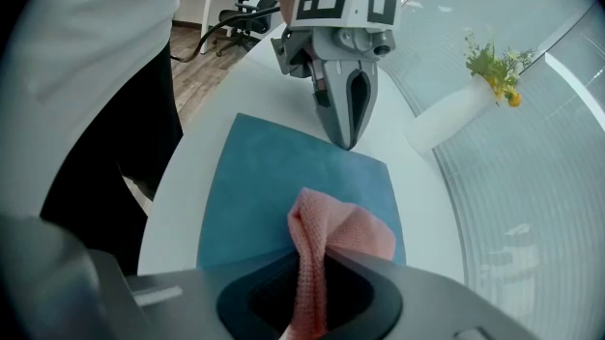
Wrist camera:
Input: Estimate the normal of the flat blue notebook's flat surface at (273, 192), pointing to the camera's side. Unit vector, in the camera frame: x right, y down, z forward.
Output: x=0.41, y=-0.44, z=-0.80
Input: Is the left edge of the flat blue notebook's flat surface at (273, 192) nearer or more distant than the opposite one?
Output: nearer
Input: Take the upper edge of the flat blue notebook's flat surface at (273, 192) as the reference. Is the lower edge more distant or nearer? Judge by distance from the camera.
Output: nearer
